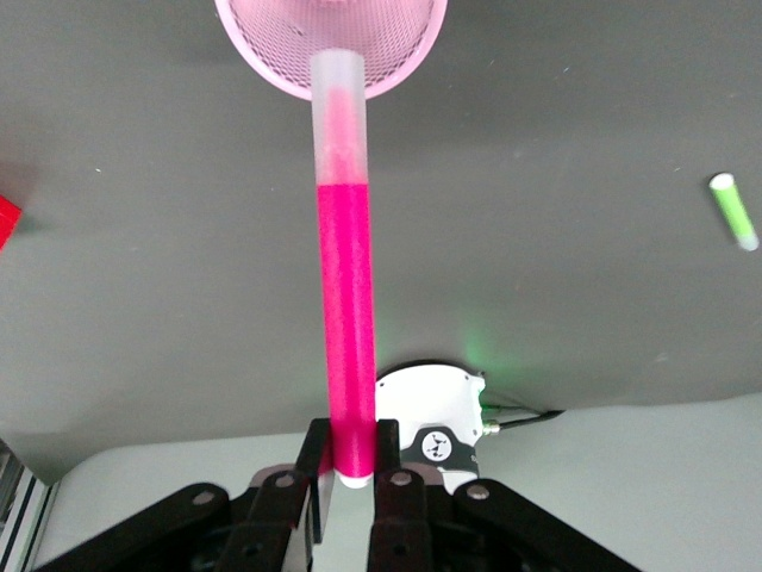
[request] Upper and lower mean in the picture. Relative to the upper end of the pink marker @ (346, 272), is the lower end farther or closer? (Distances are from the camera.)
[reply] farther
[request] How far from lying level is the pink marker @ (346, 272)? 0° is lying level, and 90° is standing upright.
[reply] 45 degrees
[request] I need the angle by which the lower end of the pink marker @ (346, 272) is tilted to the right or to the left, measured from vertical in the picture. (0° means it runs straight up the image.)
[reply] 3 degrees to the right
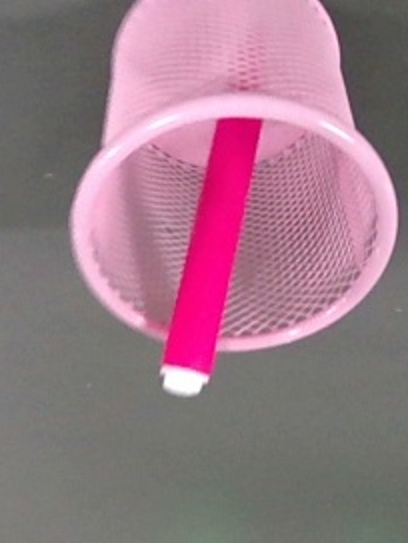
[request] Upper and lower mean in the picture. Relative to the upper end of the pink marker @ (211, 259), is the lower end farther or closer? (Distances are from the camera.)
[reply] closer
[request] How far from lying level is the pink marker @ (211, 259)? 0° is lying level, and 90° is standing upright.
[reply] 58 degrees
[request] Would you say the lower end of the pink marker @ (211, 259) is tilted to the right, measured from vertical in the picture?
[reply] no
